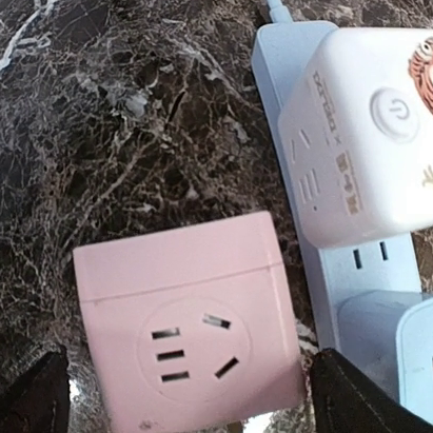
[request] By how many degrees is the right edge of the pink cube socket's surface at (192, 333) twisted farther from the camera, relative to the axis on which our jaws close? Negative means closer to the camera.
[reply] 1
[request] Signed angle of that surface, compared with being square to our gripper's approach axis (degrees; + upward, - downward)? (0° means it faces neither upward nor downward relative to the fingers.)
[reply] 37
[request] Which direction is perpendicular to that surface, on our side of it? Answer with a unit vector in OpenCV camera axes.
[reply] x=0.08, y=-0.14, z=-0.99
